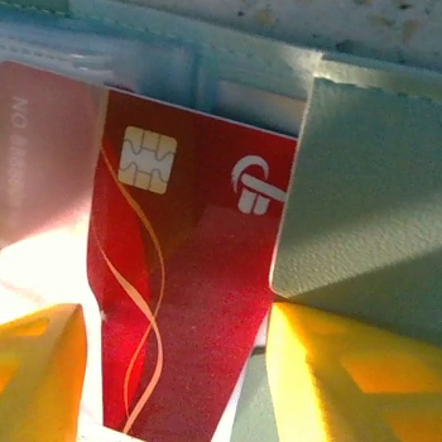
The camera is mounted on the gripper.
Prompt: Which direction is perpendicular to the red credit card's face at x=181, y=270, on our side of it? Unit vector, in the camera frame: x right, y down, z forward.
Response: [-0.17, 0.54, -0.83]

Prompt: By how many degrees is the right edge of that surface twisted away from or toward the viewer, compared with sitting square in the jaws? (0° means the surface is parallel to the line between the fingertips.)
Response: 15° toward

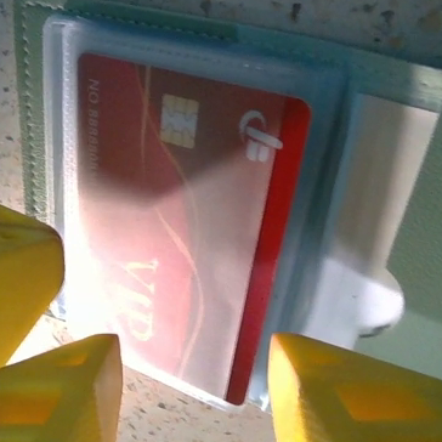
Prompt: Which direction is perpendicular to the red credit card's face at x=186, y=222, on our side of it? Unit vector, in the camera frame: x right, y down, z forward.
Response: [-0.37, 0.43, -0.82]

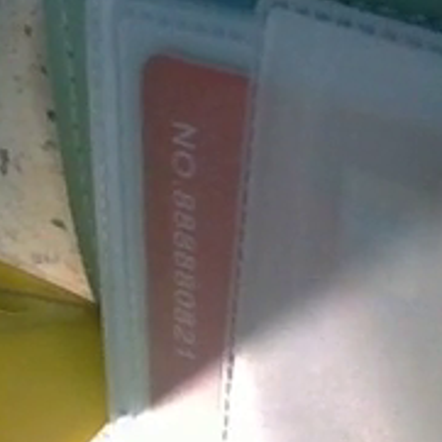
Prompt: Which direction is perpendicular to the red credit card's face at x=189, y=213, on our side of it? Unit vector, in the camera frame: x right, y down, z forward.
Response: [-0.69, 0.33, -0.65]

